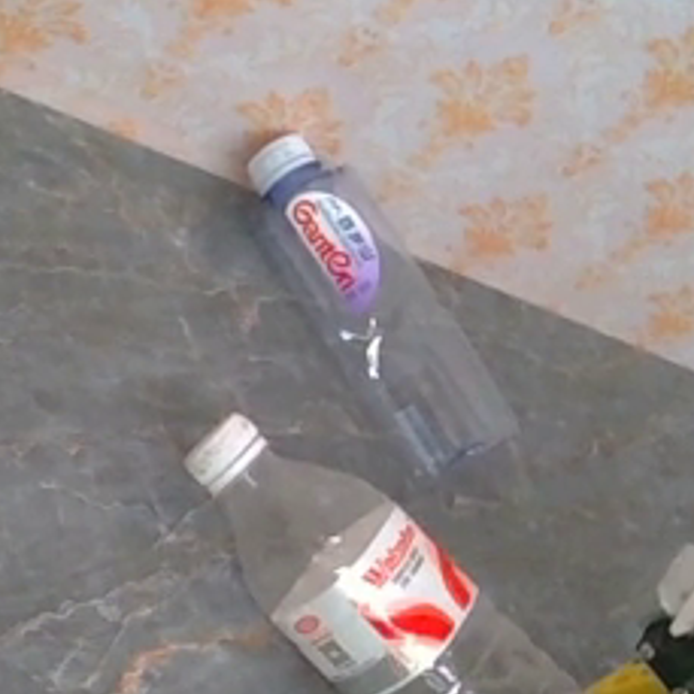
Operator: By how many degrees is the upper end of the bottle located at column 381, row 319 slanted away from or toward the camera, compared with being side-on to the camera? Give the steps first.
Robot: Ends: upper column 269, row 142; lower column 492, row 497
Axis, lower to upper (right, down, forward): [-0.53, -0.85, 0.09]
Result: 5 deg away from the camera
